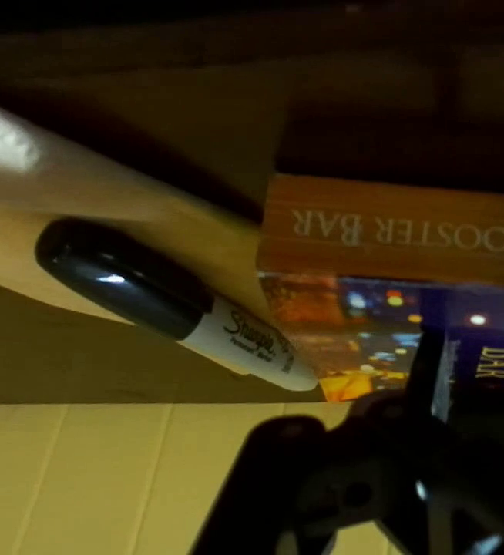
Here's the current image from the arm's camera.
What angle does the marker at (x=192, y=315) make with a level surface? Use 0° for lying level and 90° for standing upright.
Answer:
0 deg.
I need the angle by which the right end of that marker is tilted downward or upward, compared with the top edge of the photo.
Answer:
29 deg down.
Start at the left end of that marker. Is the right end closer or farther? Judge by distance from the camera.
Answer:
Farther.
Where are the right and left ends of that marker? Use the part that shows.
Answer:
(x=316, y=384) and (x=42, y=232)
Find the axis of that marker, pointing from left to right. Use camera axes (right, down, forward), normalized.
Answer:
(0.55, 0.44, 0.71)
